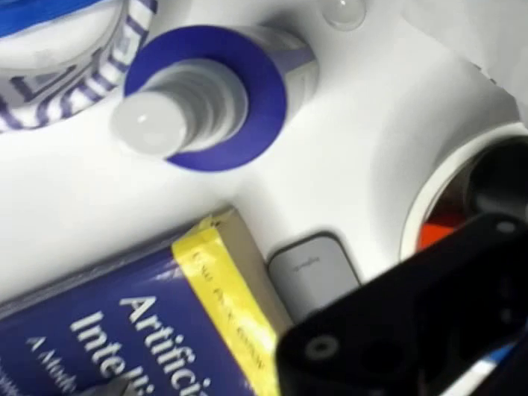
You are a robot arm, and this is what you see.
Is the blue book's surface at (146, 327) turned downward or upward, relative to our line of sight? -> Downward.
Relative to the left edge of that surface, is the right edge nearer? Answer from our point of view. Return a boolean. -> True
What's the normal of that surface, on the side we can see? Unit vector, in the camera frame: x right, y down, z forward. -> (-0.17, 0.30, -0.94)
